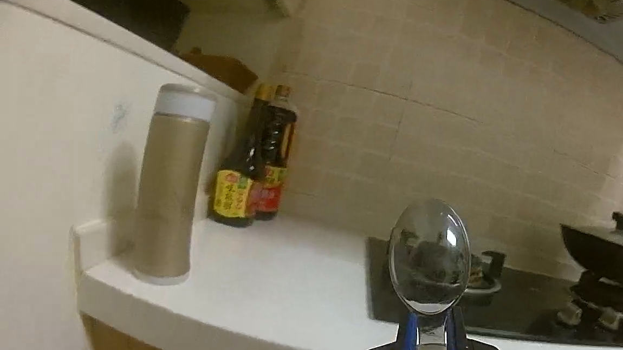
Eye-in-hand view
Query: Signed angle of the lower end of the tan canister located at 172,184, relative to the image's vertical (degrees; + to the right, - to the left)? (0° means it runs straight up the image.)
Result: -7
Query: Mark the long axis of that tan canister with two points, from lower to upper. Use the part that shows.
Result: 166,284 and 192,87
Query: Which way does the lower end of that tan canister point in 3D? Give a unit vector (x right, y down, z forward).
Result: [-0.20, 0.98, 0.06]
